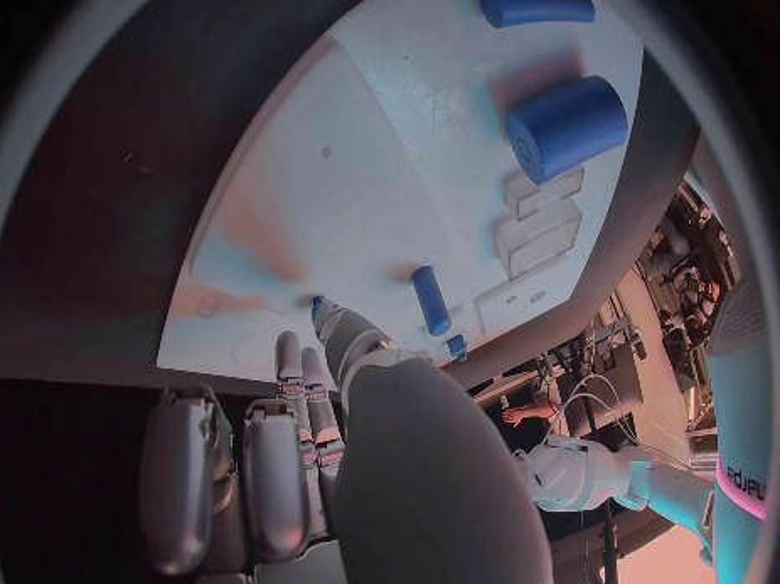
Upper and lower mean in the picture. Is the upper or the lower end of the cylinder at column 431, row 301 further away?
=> The upper end.
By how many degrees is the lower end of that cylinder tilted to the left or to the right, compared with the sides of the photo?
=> To the right by 19°.
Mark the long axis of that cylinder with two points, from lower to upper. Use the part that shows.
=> column 442, row 334 and column 419, row 268
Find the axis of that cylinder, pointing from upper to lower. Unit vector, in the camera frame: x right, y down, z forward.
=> x=0.28, y=0.77, z=-0.57
